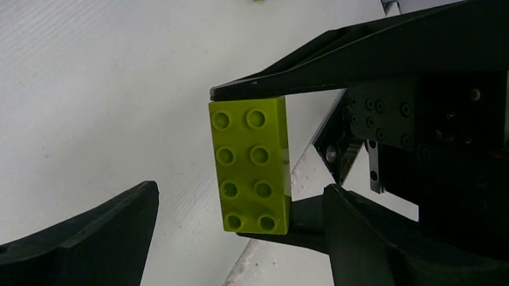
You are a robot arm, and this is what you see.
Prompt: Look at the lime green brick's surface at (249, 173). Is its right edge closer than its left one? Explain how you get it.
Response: Normal (right, down, forward): [-0.19, 0.25, -0.95]
Result: Yes.

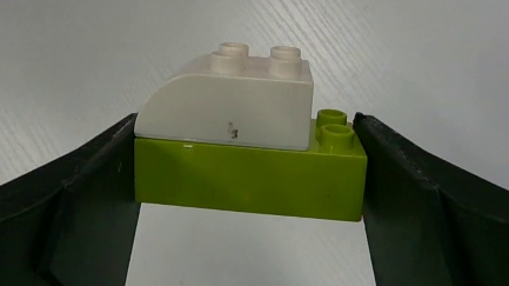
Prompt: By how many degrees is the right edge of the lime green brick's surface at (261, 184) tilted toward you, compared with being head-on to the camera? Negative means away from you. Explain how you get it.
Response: Normal (right, down, forward): [-0.08, 0.41, -0.91]
Result: 4

